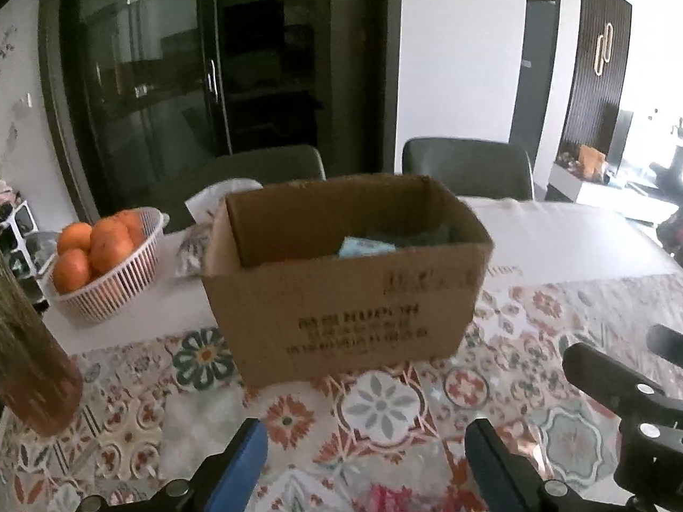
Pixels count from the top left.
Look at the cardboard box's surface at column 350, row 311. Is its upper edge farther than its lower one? nope
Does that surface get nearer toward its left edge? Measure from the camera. yep
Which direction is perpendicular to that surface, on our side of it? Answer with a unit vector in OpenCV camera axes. (0.14, 0.59, -0.80)
